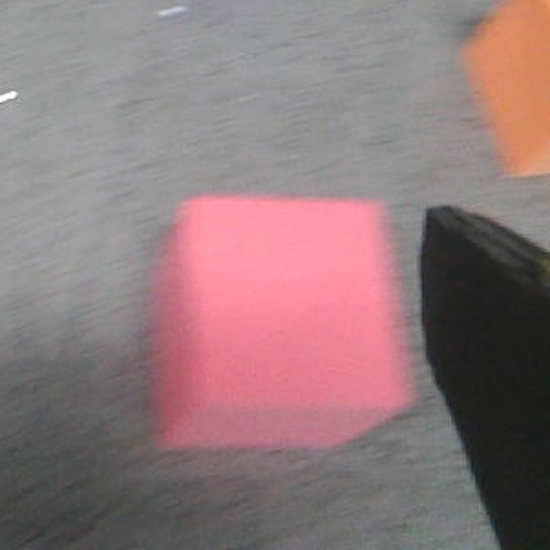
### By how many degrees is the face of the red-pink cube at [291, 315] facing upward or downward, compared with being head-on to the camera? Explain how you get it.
Normal (right, down, forward): [0.26, -0.32, -0.91]
Result: Up by 17 degrees

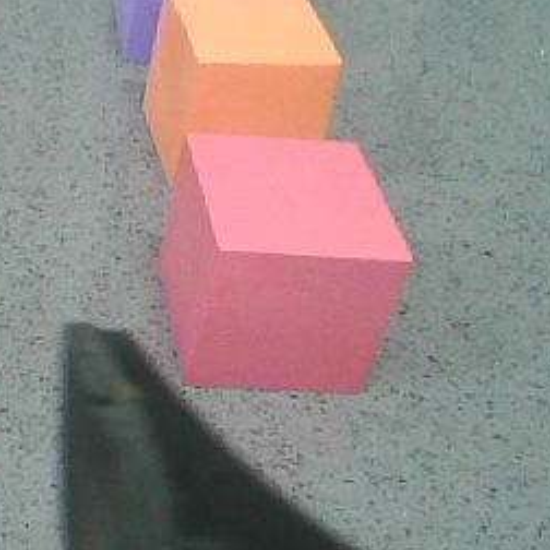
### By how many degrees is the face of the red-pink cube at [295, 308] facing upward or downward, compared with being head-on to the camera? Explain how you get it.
Normal (right, down, forward): [0.18, 0.68, -0.71]
Result: Down by 46 degrees

